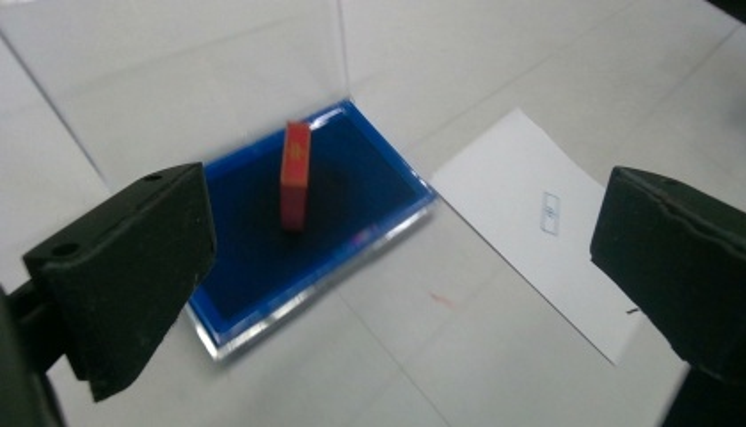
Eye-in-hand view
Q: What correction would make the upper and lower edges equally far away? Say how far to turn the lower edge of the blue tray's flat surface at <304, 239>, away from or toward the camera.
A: turn it 25° away from the camera
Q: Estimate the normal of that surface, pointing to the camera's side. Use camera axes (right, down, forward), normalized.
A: [0.19, -0.48, -0.86]
